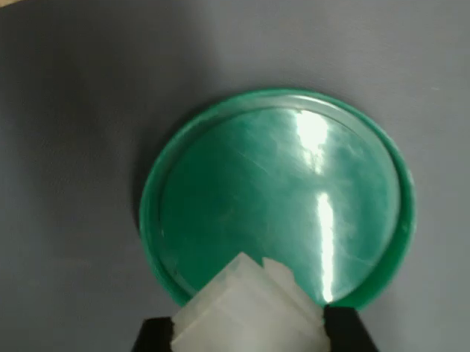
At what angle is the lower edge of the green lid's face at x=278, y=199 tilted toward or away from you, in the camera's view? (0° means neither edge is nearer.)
22° away from me
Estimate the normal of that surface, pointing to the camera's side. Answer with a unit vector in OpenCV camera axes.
x=0.03, y=0.32, z=-0.95
